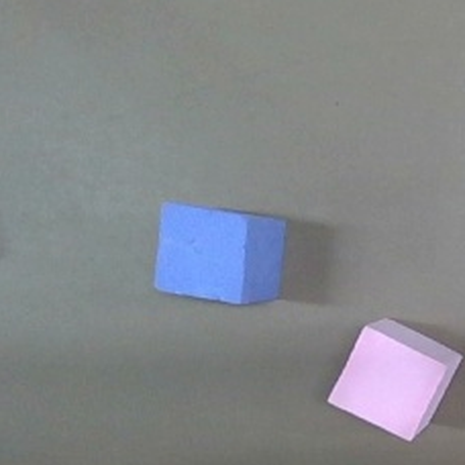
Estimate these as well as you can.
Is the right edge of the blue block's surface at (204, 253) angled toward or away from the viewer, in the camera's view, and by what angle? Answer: 28° toward
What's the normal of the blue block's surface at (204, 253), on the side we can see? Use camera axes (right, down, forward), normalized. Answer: [-0.44, 0.04, -0.90]
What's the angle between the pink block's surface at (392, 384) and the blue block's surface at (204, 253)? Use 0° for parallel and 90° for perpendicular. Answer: 5°
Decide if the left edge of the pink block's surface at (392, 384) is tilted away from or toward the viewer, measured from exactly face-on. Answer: away
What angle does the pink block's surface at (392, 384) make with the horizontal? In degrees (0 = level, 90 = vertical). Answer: 4°
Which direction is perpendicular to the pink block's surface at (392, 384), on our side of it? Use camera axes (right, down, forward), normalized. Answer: [-0.46, -0.05, -0.89]
